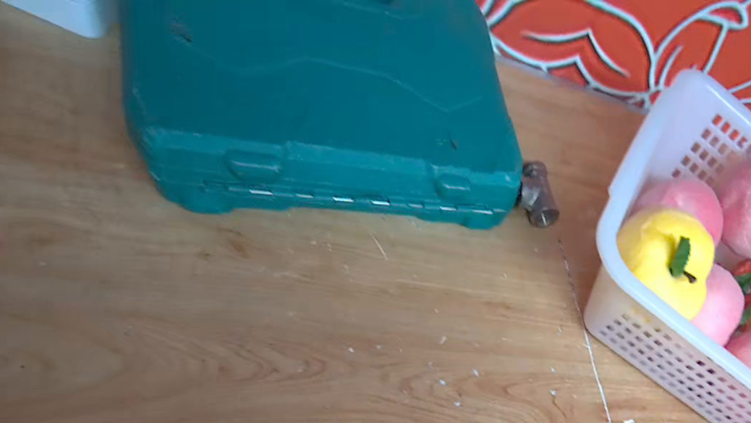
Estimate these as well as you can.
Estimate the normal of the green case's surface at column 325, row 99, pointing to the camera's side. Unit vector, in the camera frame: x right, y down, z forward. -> [0.15, -0.61, -0.78]
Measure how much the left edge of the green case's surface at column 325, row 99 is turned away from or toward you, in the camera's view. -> toward by 9°
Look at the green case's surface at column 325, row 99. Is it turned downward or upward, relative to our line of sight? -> up
